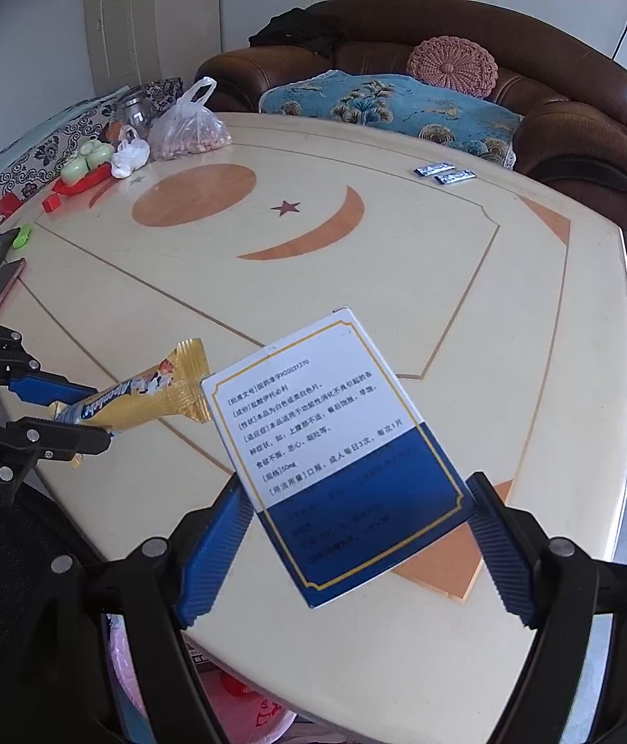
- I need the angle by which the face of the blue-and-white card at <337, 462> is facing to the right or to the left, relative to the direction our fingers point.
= 1 degree right
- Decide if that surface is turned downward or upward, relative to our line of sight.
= Up
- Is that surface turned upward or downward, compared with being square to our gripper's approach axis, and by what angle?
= 38 degrees up
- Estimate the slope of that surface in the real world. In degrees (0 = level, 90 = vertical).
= 7 degrees
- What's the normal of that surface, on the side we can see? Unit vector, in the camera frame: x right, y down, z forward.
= (-0.10, -0.42, -0.90)
